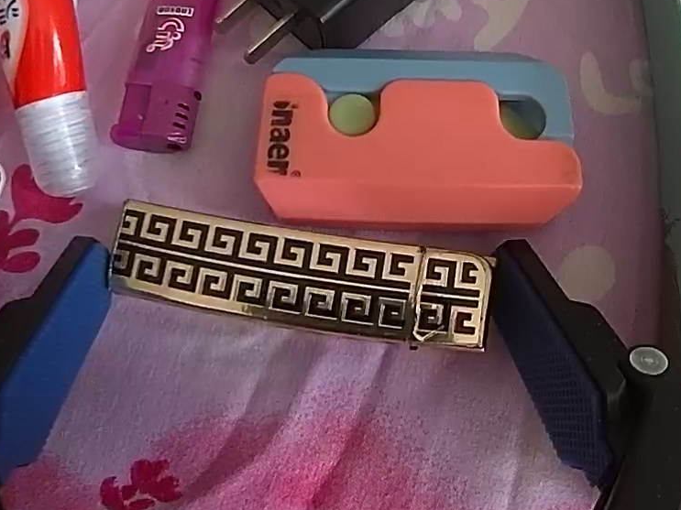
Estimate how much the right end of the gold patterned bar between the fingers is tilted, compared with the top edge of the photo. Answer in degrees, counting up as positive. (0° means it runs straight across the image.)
-11
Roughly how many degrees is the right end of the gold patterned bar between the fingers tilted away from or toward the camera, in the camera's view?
toward by 6 degrees
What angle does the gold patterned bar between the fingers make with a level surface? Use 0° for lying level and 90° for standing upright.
2 degrees
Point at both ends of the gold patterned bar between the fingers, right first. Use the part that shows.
[492, 309] and [113, 235]
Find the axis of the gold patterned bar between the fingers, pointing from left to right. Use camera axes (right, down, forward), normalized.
(0.98, 0.18, -0.03)
